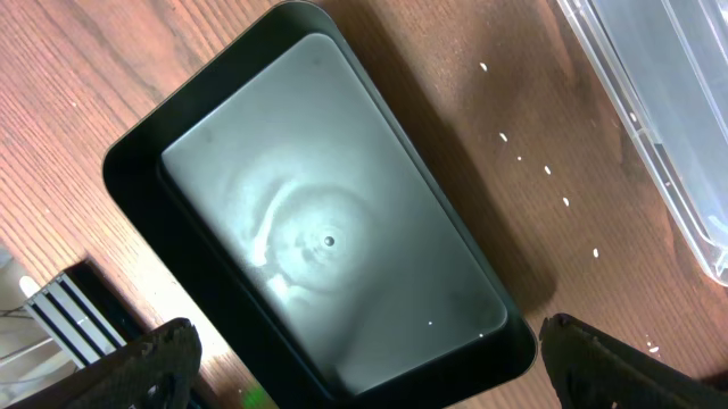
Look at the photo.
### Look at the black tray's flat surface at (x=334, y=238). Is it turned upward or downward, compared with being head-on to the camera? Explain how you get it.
Normal (right, down, forward): (-0.15, 0.25, -0.96)
Result: Downward.

